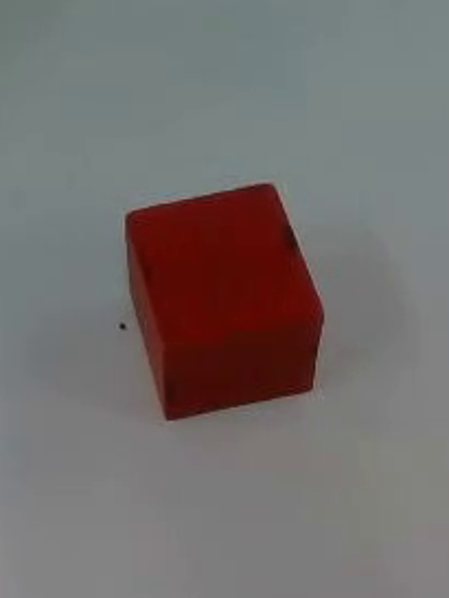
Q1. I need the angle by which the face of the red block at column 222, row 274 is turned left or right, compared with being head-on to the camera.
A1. 0°

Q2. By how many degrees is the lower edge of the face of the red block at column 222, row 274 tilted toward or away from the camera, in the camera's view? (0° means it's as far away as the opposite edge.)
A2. Toward by 33°

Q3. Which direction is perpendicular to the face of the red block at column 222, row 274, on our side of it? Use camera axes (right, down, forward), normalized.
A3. (0.01, -0.53, -0.85)

